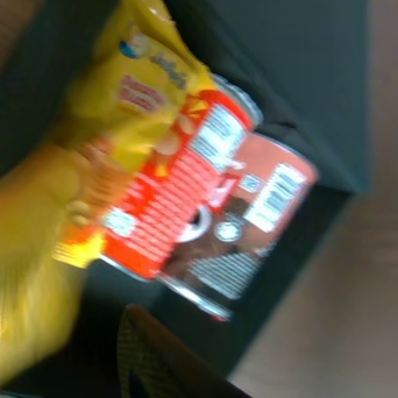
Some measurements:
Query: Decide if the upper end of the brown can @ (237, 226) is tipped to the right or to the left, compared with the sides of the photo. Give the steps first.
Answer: Ends: upper (287, 145); lower (191, 302)
Result: right
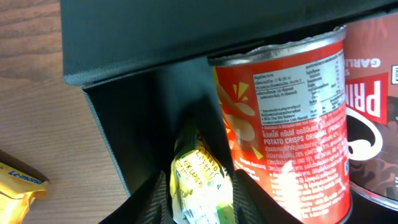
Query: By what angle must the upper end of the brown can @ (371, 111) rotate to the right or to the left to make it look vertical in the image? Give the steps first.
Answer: Ends: upper (369, 19); lower (373, 204)
Result: turn it 2° right
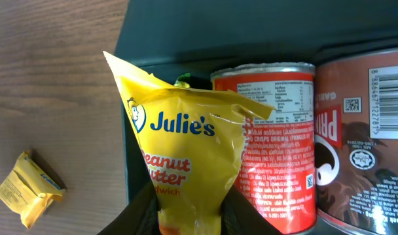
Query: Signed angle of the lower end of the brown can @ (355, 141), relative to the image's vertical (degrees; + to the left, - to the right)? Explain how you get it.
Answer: Ends: lower (352, 234); upper (357, 54)
Result: 2
